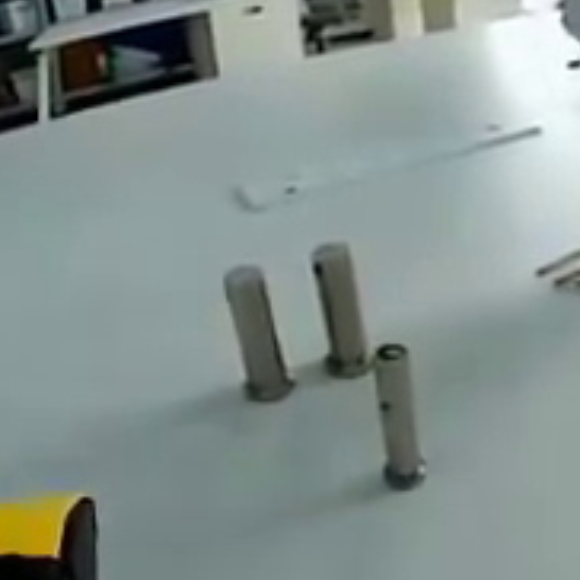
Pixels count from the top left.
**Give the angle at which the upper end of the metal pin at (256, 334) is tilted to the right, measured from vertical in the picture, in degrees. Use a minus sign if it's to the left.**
-14

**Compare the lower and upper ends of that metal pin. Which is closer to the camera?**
upper

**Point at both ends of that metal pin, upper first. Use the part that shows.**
(240, 266) and (272, 401)

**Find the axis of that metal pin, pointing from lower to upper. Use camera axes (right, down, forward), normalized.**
(-0.17, -0.87, -0.46)

